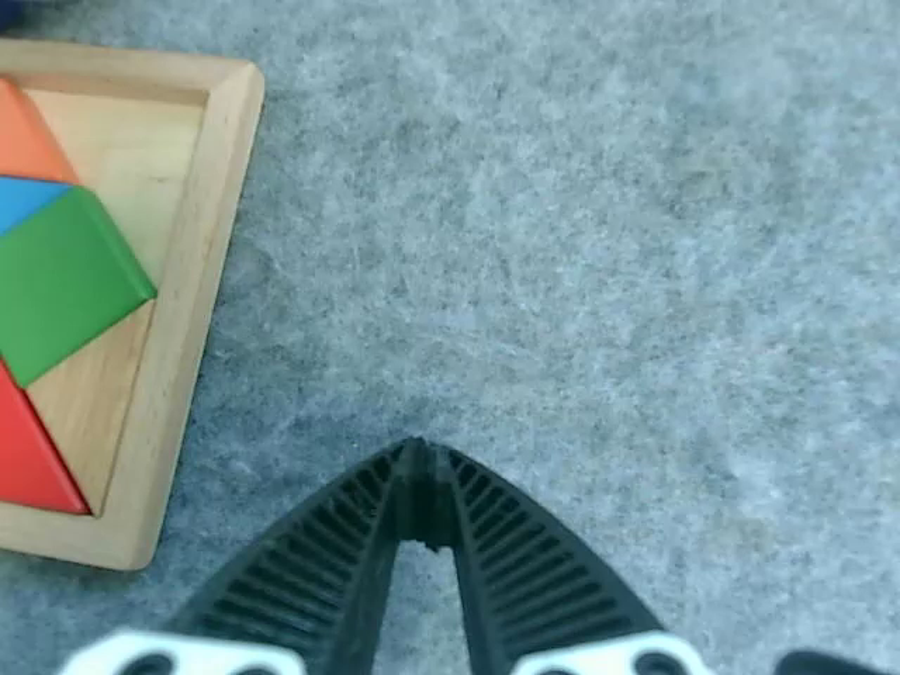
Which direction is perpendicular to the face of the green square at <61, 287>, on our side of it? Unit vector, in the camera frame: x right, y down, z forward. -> (-0.06, -0.18, -0.98)
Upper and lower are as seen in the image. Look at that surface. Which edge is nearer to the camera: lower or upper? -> lower
